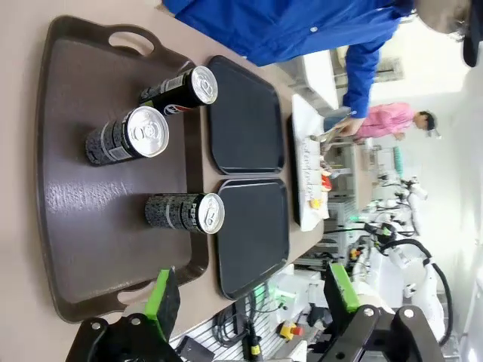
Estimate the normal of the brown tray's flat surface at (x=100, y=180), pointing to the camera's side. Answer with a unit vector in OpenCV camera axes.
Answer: [0.83, -0.04, -0.55]
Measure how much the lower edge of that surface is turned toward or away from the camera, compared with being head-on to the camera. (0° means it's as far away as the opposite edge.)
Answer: 3° toward.
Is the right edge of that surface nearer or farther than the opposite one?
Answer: Farther.
